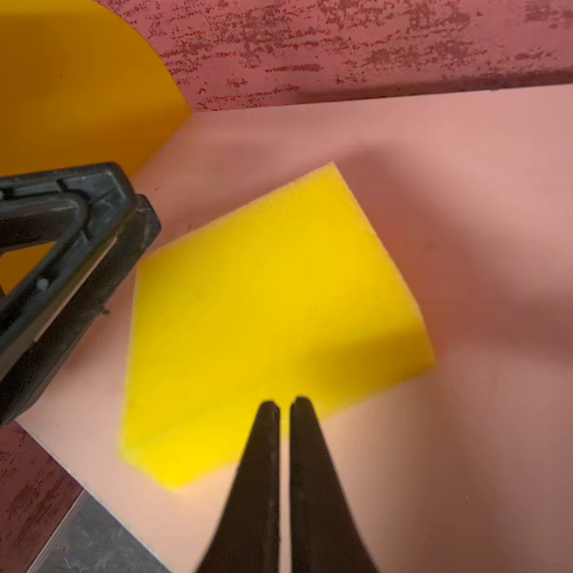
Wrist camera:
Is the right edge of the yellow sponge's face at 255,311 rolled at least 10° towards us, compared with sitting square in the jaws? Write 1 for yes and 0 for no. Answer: 1
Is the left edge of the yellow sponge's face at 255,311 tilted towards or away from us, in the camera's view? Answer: Away.
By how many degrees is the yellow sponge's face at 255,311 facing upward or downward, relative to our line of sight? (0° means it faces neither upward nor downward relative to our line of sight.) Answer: 38° up.
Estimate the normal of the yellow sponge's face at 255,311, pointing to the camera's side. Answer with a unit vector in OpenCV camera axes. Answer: [-0.37, -0.59, -0.72]
